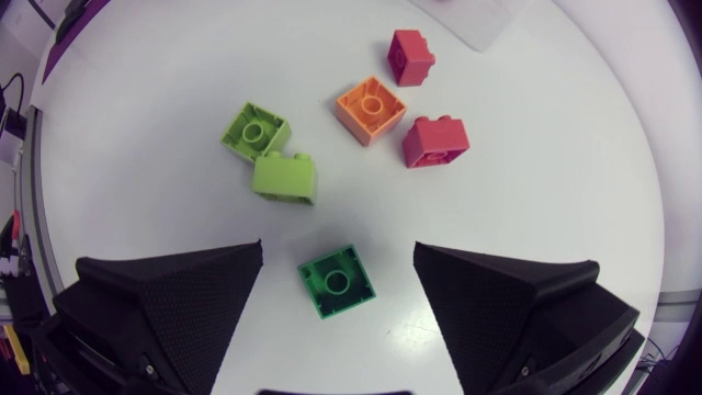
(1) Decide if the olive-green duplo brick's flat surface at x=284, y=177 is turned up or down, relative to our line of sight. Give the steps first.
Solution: Normal (right, down, forward): [0.07, -0.14, -0.99]
Result: up
